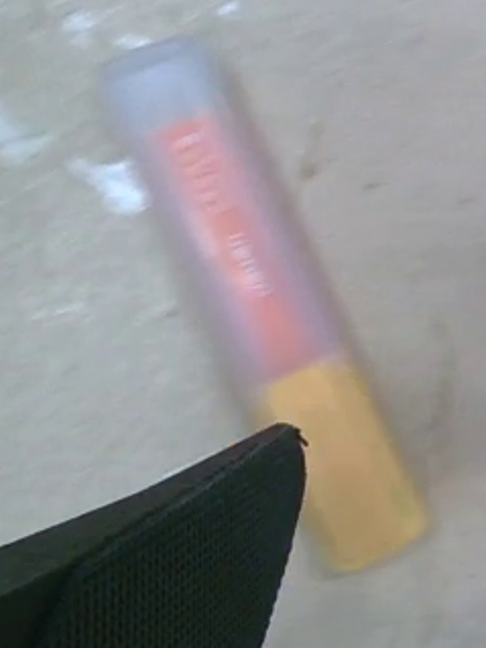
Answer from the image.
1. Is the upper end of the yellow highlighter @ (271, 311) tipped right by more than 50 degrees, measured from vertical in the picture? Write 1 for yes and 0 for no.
0
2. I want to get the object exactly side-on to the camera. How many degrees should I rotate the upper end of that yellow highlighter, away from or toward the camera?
Turn it 7 degrees toward the camera
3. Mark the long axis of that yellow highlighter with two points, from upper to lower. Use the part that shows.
(140, 48) and (393, 554)
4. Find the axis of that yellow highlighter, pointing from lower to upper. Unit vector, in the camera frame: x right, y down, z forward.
[-0.42, -0.90, 0.11]
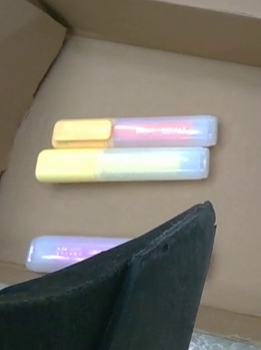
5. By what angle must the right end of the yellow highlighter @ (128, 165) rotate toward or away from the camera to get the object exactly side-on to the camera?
Turn it 22 degrees away from the camera
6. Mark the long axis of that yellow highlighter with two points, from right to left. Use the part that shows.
(208, 163) and (36, 167)
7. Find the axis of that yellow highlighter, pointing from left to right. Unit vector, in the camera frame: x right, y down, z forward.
[0.93, 0.00, -0.37]
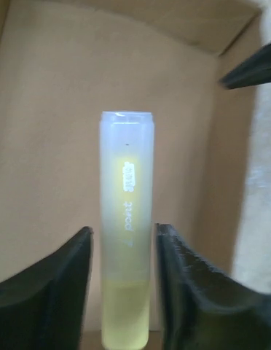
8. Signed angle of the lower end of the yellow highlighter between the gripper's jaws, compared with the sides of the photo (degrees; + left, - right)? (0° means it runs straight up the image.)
1
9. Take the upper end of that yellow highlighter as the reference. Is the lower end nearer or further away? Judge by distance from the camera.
Further away
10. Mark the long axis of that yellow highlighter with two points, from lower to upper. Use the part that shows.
(124, 349) and (129, 111)
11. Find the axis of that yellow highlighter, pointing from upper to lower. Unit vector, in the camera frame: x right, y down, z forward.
[-0.02, 0.98, 0.21]
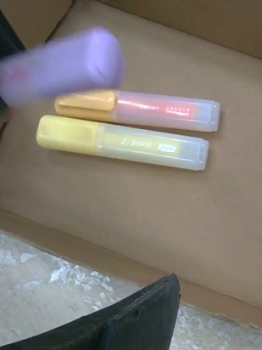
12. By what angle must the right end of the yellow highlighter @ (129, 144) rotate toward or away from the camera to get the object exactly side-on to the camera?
Turn it 21 degrees away from the camera
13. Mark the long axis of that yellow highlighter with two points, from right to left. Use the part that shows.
(207, 156) and (37, 129)
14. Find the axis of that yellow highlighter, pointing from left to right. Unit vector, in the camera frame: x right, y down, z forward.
[0.93, 0.14, -0.33]
